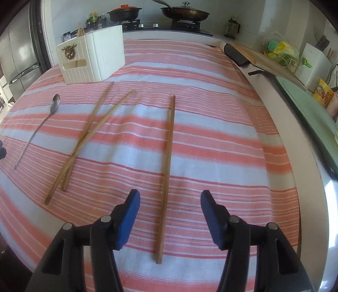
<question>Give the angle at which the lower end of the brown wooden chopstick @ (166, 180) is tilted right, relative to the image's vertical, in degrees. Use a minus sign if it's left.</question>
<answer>-5</answer>
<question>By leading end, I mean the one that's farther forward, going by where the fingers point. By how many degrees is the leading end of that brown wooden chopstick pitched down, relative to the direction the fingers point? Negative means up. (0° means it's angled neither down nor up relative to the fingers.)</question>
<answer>-43</answer>
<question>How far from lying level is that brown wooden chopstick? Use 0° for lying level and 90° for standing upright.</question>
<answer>0°</answer>
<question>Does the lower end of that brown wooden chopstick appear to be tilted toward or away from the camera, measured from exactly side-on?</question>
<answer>toward</answer>
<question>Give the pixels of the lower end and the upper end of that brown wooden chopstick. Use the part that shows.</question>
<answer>(158, 263) and (174, 95)</answer>
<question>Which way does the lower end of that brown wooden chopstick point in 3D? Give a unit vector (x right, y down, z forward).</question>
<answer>x=-0.08, y=0.81, z=-0.59</answer>
